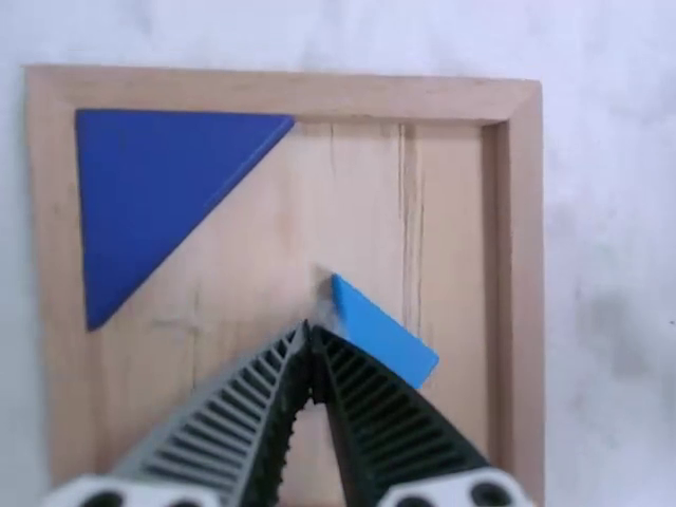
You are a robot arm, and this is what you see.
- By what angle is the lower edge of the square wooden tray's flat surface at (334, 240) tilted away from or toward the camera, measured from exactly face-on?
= 1° away
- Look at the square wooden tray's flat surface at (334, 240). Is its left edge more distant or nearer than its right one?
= nearer
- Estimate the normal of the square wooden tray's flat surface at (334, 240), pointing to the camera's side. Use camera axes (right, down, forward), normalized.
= x=0.15, y=0.04, z=-0.99
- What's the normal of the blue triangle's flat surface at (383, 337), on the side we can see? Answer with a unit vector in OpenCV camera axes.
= x=0.13, y=0.03, z=-0.99
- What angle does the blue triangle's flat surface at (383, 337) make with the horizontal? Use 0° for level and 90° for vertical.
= 2°
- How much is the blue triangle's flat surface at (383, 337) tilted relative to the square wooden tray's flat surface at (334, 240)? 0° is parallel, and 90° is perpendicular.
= 1°
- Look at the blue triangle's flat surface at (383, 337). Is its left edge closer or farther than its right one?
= closer
